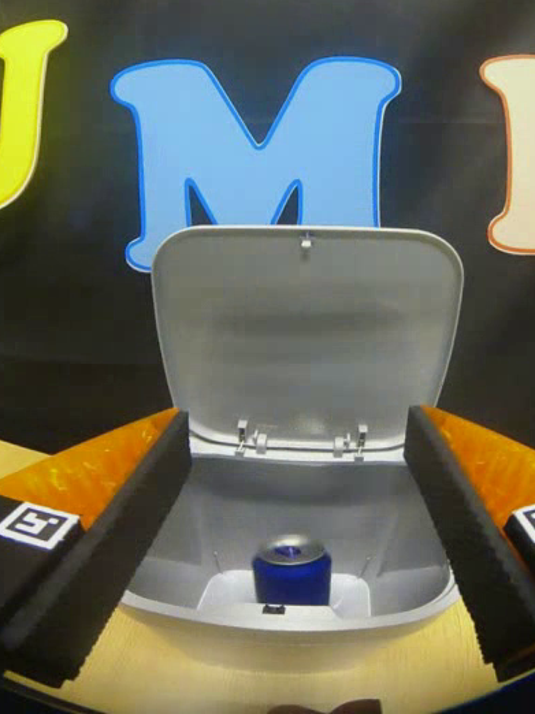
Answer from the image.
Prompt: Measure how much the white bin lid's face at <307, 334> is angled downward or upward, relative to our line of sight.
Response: down by 33 deg

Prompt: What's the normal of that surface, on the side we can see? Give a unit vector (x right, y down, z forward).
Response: (-0.02, 0.59, -0.80)

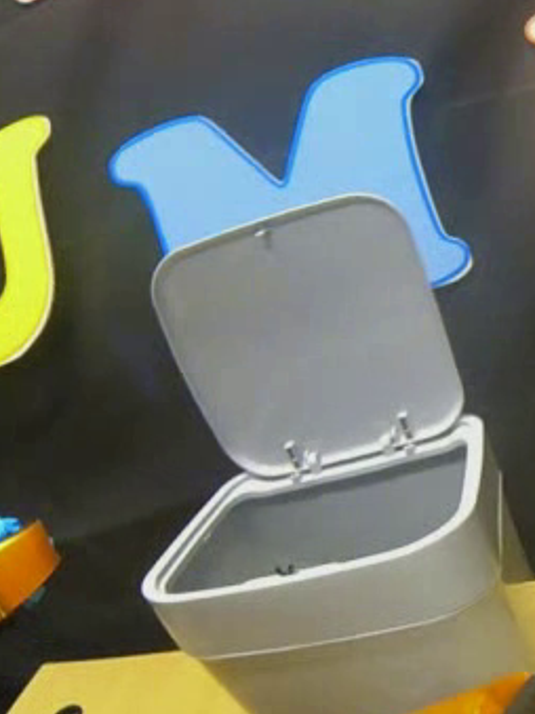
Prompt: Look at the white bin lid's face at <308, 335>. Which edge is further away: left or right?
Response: left

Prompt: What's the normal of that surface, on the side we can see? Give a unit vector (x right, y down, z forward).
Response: (-0.19, 0.33, -0.93)

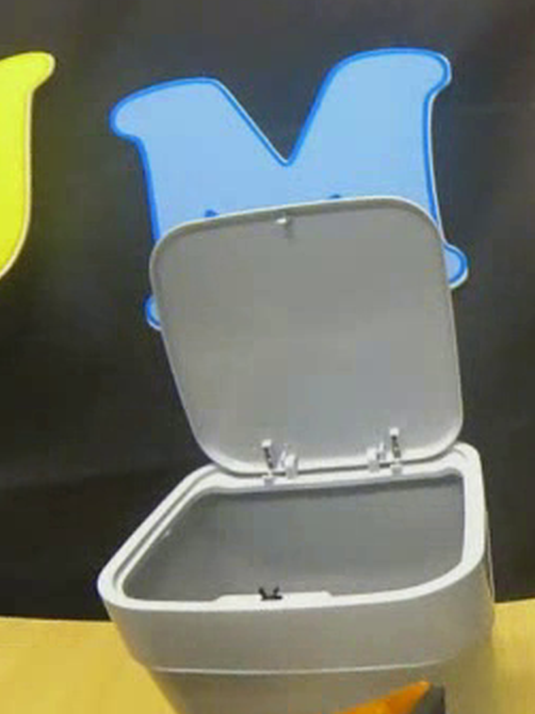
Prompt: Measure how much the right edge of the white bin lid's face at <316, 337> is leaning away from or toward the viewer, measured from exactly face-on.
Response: toward by 6 deg

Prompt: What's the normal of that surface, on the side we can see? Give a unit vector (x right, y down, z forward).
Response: (-0.16, 0.35, -0.92)

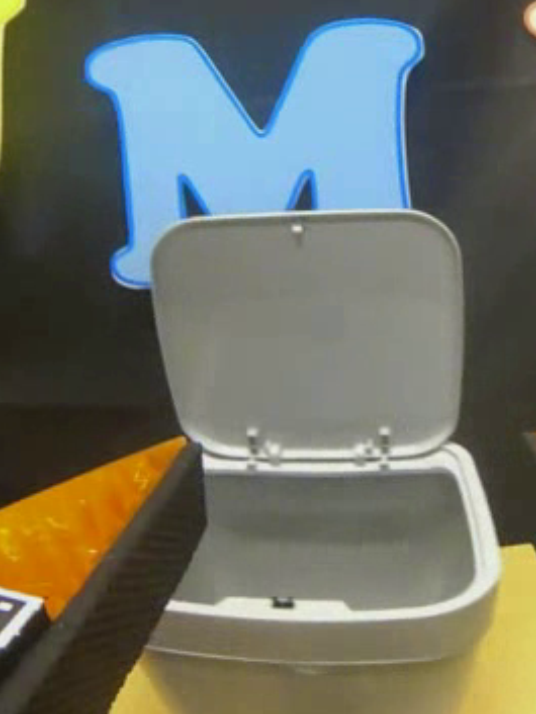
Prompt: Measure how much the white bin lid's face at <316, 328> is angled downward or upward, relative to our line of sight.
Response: down by 26 deg

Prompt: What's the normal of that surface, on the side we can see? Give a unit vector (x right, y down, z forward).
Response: (-0.06, 0.49, -0.87)

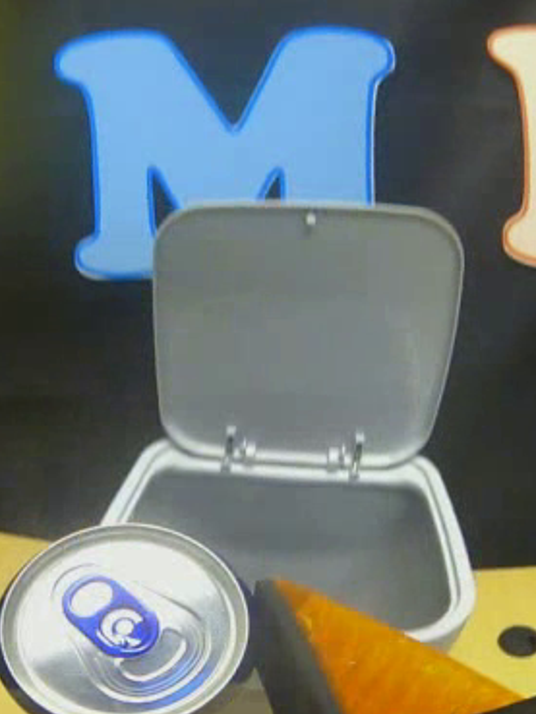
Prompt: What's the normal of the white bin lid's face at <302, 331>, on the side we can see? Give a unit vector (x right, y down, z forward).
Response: (0.05, 0.48, -0.88)

